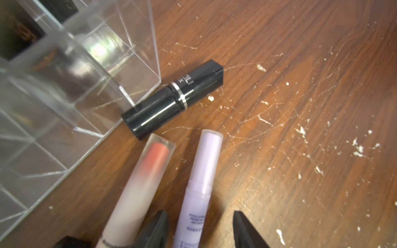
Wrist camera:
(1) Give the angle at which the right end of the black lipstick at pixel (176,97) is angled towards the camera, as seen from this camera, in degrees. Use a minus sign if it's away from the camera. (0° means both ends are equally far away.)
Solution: -14
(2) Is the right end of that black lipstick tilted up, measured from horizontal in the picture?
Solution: Yes
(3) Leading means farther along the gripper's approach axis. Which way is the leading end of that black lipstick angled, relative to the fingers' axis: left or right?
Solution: Right
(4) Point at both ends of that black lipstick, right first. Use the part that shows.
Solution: (222,65) and (130,130)
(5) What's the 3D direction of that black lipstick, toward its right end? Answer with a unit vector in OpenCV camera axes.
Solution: [0.78, -0.57, 0.25]
